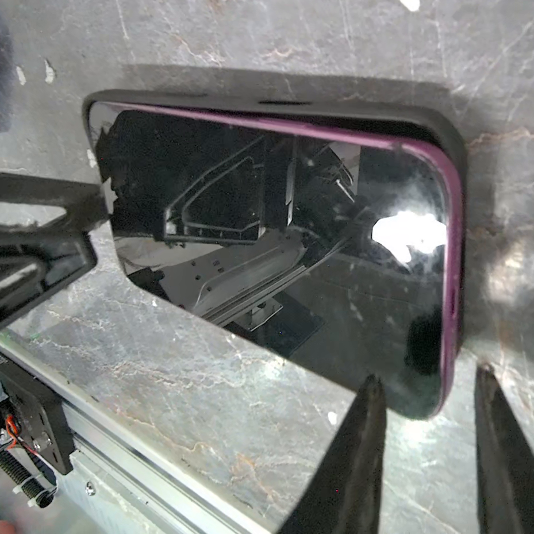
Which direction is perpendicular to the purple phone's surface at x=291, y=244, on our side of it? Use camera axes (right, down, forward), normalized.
x=-0.72, y=0.41, z=-0.56
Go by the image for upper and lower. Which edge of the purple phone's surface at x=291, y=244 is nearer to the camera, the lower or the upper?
The upper edge
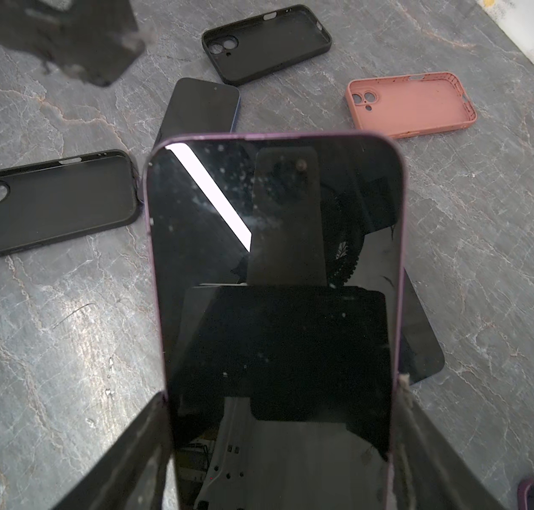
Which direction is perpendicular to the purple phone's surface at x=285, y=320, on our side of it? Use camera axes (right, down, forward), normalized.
x=-0.06, y=0.17, z=-0.98
